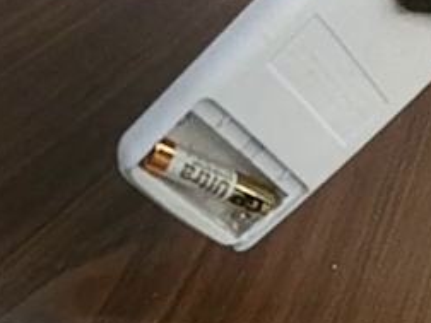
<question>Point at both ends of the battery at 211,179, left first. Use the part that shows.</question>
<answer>146,151 and 275,208</answer>
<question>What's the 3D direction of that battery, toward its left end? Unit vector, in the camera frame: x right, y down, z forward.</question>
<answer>x=-0.76, y=-0.34, z=-0.55</answer>
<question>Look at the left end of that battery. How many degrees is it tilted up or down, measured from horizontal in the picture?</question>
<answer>24 degrees up.</answer>
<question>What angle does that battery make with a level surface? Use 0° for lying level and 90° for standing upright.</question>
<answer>20 degrees.</answer>
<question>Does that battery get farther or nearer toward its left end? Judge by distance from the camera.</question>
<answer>Nearer.</answer>
